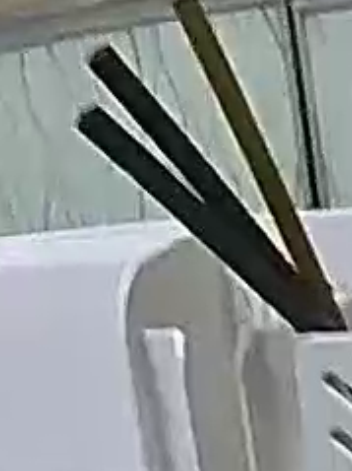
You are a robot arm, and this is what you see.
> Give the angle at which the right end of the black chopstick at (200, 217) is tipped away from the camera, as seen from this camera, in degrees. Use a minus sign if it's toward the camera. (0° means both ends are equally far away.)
18
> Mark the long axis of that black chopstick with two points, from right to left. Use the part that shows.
(319, 325) and (80, 113)
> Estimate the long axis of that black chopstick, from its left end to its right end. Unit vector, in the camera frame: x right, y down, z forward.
x=0.71, y=0.63, z=0.30
